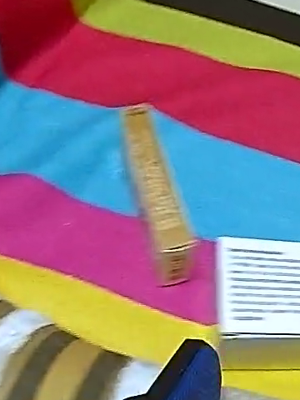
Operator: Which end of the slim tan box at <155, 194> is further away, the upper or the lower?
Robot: The upper end.
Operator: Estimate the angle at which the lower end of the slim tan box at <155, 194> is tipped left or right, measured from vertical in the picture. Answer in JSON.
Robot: {"direction": "right", "degrees": 17}
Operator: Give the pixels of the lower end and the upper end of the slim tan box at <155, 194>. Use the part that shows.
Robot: <184, 281> and <131, 105>
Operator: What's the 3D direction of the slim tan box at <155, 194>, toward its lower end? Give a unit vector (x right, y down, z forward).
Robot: x=0.25, y=0.81, z=-0.53
